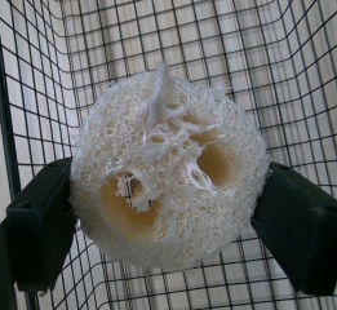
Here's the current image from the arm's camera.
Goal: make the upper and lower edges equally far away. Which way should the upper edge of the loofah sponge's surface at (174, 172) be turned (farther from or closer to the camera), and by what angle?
turn it farther from the camera by 4°
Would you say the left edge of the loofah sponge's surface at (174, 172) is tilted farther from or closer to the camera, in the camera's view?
closer to the camera
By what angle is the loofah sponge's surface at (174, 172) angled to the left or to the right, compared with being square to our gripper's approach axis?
to the right by 4°
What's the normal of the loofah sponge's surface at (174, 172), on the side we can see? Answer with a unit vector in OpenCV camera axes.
(0.18, 0.00, -0.98)
